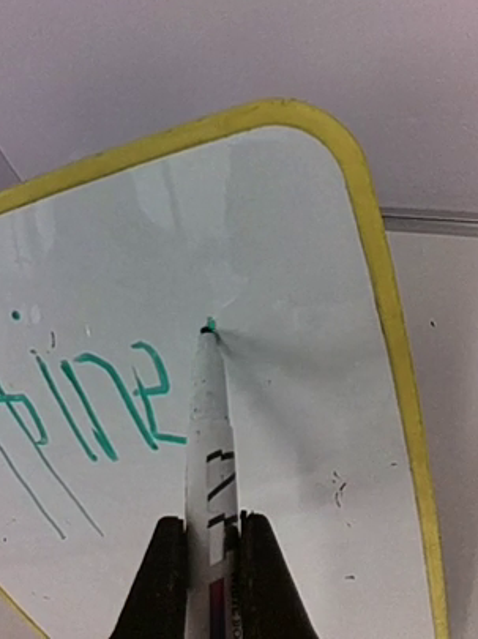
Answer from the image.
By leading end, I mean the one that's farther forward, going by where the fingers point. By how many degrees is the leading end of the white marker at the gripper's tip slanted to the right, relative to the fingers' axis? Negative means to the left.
-1
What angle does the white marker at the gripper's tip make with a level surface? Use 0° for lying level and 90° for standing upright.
18 degrees
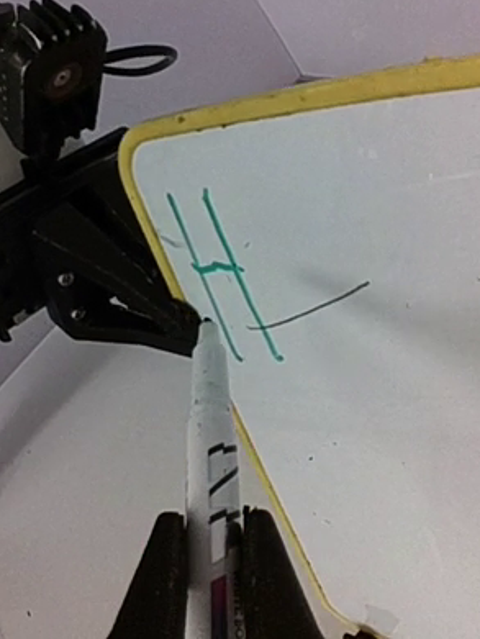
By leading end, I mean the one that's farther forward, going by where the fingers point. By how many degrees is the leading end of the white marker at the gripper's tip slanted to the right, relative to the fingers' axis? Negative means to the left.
-1
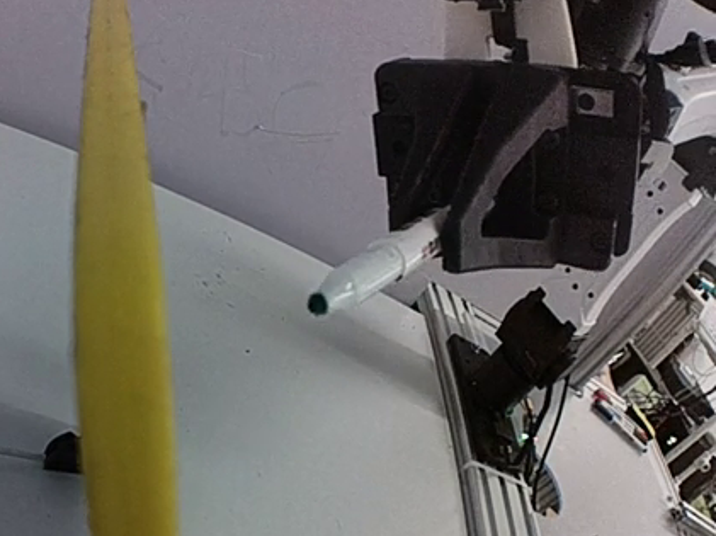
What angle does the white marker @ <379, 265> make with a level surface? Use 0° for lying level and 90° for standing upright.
9 degrees
